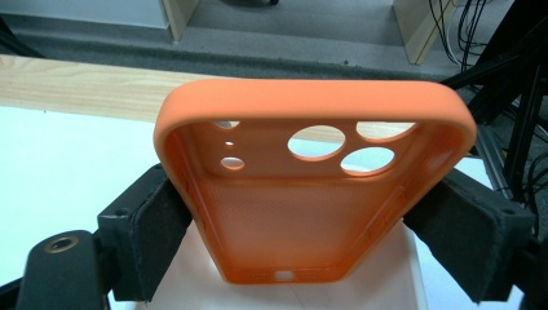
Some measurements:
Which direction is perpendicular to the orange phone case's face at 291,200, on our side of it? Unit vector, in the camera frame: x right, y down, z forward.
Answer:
[0.01, 0.76, -0.65]
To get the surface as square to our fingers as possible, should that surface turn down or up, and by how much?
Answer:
turn it 31° up
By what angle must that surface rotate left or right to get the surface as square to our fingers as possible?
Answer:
turn it 1° left
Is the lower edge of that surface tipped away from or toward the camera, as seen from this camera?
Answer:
away
